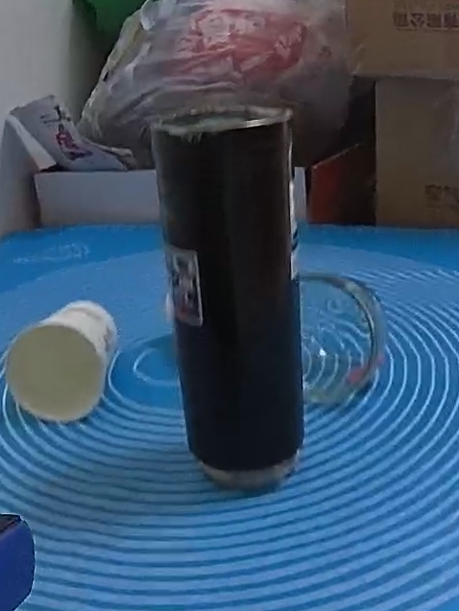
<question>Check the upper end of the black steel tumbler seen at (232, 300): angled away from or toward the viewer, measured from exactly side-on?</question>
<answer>toward the viewer</answer>
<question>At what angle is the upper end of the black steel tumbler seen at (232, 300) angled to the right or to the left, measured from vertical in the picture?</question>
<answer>to the left by 5 degrees</answer>
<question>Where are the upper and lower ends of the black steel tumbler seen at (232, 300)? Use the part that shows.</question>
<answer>(216, 111) and (249, 489)</answer>
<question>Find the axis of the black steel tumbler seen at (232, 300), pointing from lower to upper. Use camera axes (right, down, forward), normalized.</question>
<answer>x=-0.08, y=-0.91, z=-0.40</answer>
